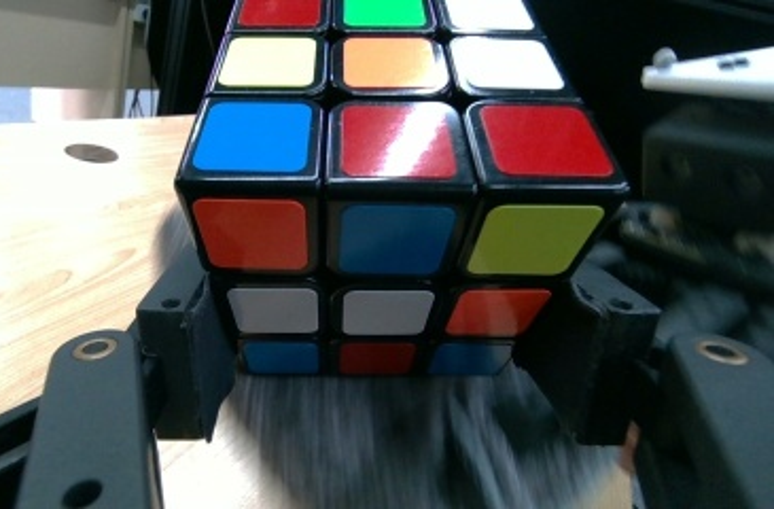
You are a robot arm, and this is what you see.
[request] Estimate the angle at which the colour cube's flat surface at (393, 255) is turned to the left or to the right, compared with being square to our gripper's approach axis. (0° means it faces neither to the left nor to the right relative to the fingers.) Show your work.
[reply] Normal (right, down, forward): (0.06, 0.77, -0.64)
Fingers: (-0.13, -0.32, 0.94)
Result: left by 1°
